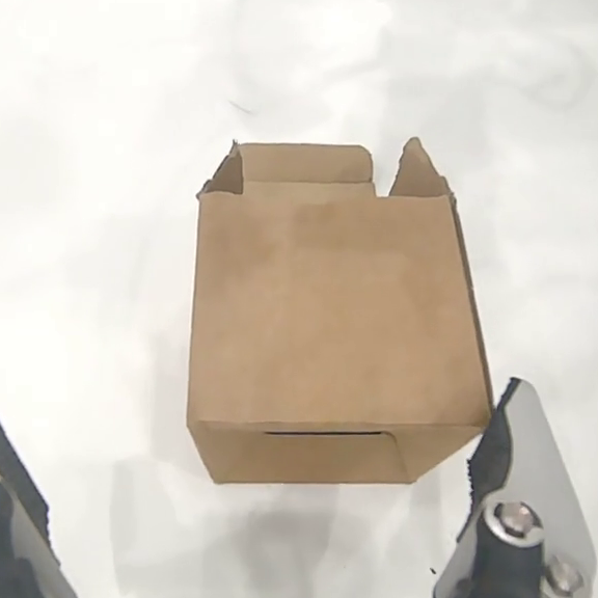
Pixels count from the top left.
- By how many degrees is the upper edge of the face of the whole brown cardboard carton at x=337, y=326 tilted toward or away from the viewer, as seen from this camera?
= 24 deg away.
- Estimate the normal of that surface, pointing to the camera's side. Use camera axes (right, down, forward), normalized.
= [0.04, -0.46, -0.89]
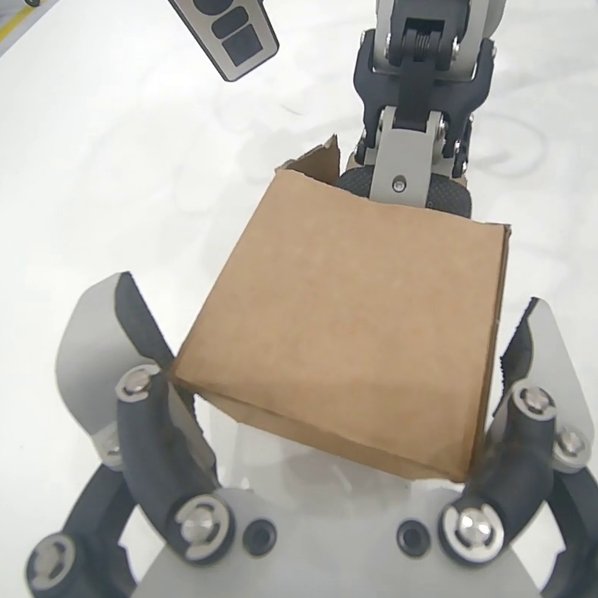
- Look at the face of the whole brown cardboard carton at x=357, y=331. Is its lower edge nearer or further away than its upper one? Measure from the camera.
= Nearer.
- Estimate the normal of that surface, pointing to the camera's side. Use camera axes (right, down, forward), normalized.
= [-0.09, -0.49, -0.87]
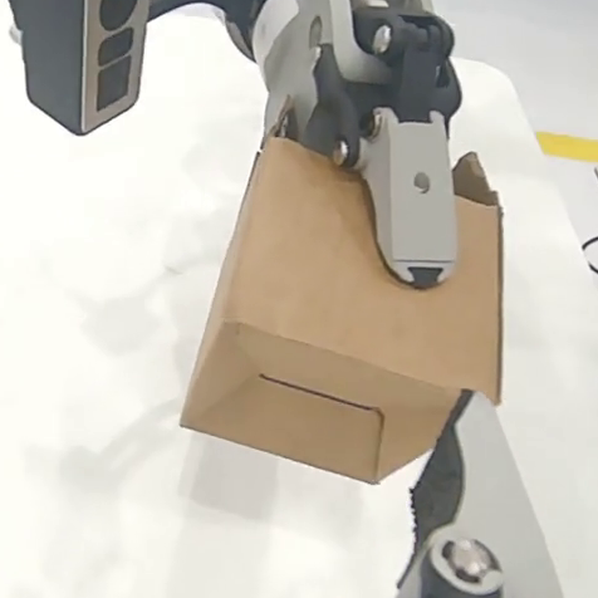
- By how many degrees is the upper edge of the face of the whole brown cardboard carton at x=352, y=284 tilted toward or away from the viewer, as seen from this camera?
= 38 deg away.
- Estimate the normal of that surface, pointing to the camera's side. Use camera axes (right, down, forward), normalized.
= [0.29, -0.55, -0.78]
